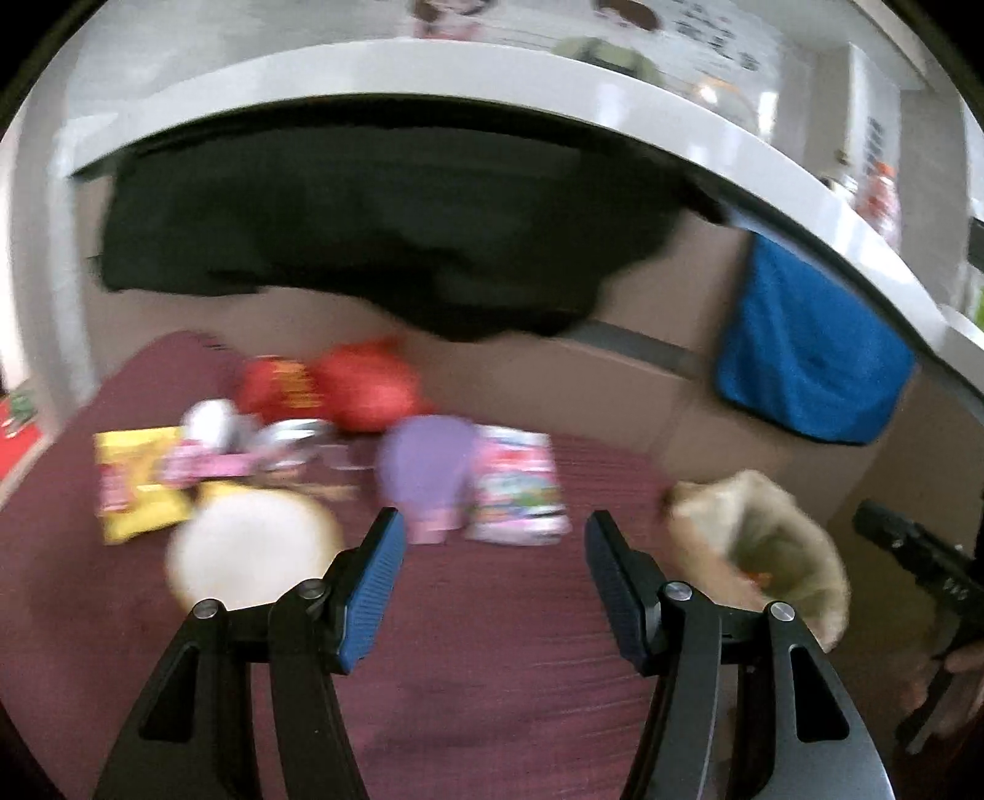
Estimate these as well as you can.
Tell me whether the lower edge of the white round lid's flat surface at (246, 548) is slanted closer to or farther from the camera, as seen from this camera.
Closer.

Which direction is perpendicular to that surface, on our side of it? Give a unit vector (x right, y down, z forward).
x=0.20, y=-0.80, z=-0.57

